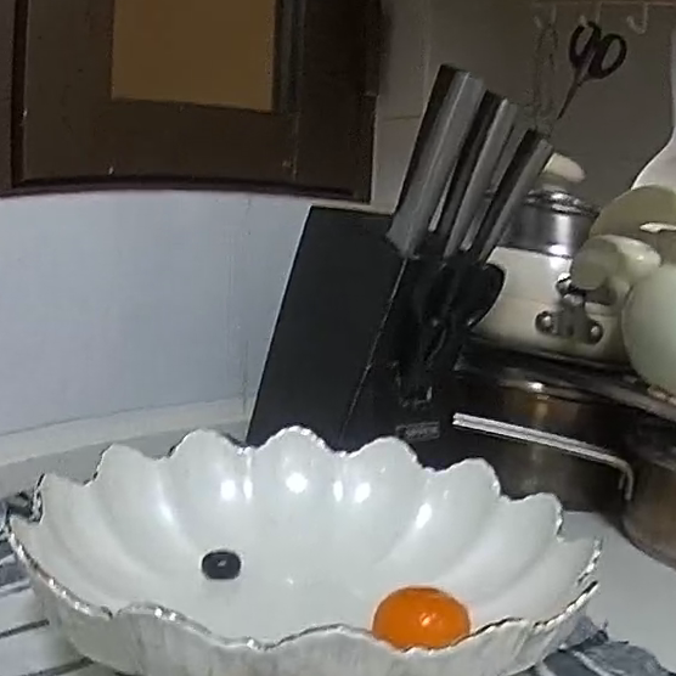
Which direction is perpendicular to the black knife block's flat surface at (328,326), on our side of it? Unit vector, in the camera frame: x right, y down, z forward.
(-0.77, 0.01, -0.64)
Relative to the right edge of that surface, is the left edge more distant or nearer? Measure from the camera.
more distant
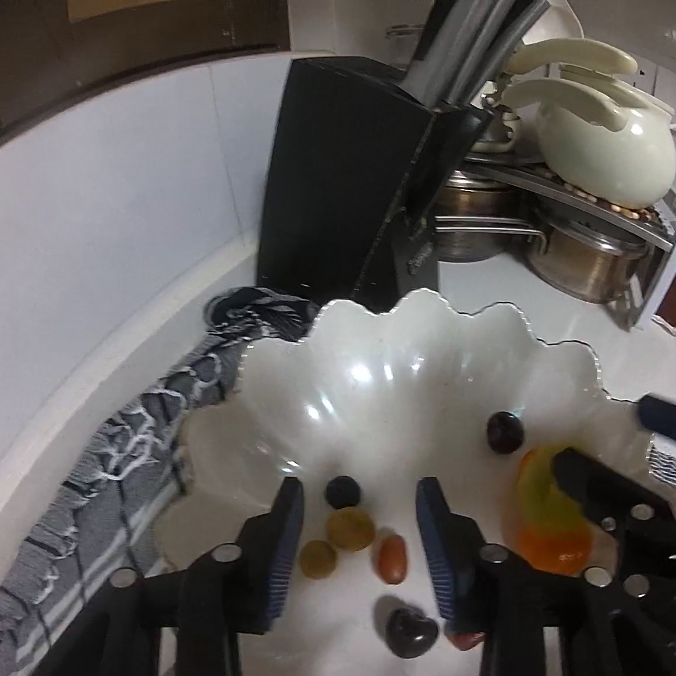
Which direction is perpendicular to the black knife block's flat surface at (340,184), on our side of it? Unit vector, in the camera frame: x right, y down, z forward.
(-0.57, 0.58, -0.59)
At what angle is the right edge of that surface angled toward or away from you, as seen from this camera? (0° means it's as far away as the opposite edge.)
toward by 36°
